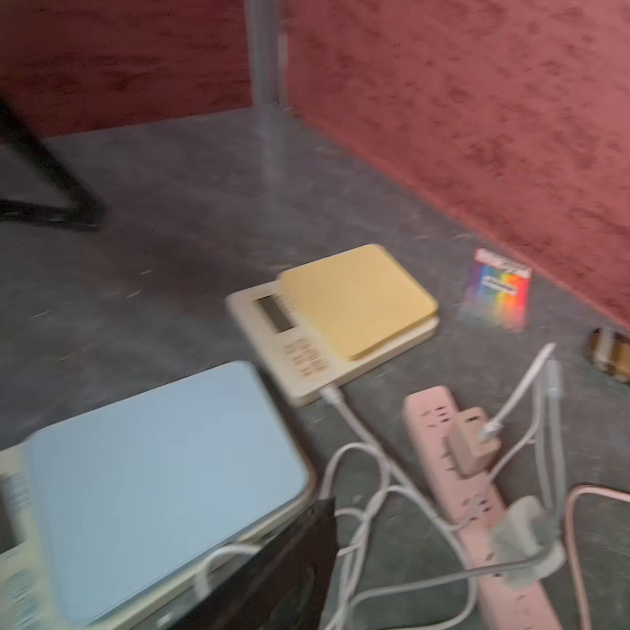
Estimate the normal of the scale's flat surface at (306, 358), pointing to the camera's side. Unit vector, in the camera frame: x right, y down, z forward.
(-0.09, -0.63, -0.78)
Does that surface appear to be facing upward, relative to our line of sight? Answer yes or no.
Yes.
